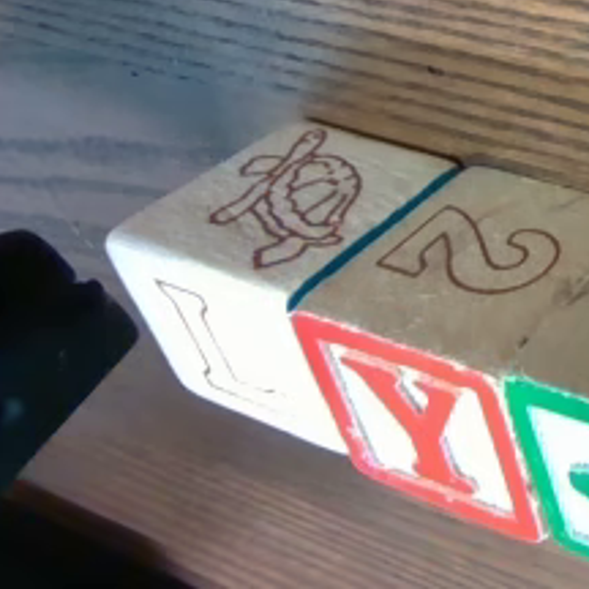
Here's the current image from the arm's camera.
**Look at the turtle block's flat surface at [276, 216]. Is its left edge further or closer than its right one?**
Further

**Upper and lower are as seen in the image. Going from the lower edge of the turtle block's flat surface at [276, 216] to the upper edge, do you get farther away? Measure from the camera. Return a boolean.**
True

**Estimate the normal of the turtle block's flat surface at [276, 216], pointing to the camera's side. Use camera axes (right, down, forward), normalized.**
x=-0.30, y=-0.73, z=-0.62

